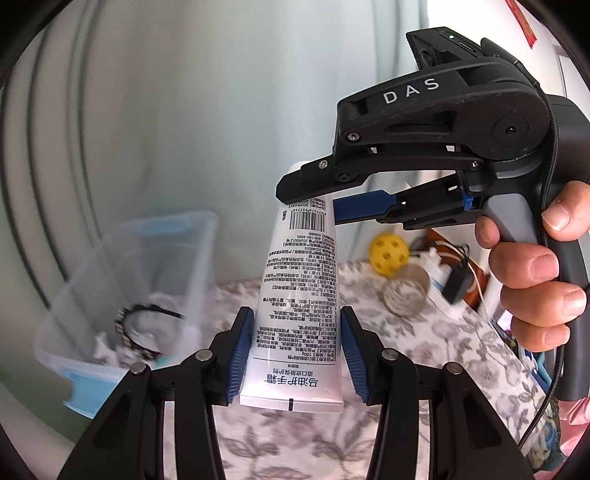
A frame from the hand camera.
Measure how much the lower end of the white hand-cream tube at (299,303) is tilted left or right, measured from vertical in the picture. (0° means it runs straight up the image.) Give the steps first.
Ends: lower (290,411); upper (307,194)
Result: 4° left

